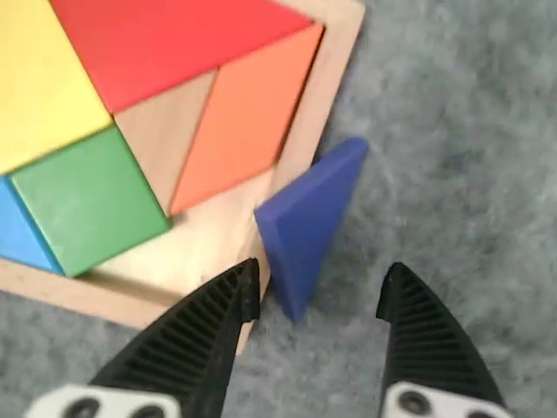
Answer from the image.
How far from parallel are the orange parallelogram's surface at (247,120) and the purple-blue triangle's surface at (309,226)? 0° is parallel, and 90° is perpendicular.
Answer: 38°
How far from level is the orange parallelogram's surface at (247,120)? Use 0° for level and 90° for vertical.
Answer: 3°
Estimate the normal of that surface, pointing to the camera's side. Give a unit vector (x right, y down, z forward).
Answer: [0.07, 0.12, -0.99]
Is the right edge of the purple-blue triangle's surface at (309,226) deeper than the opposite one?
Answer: yep
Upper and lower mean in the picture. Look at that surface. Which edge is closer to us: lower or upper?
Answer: upper
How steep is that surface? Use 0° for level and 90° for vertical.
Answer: 36°
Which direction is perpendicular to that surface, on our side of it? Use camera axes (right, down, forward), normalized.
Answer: [0.63, 0.31, -0.71]
